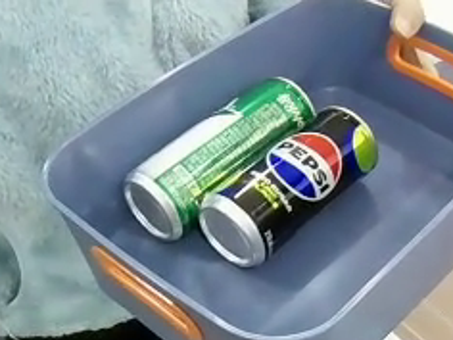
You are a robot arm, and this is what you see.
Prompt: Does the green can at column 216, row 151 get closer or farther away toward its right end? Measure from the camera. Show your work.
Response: Ends: right column 299, row 86; left column 136, row 219
Axis, left to right (right, down, forward): (0.67, -0.57, 0.48)
Result: farther away

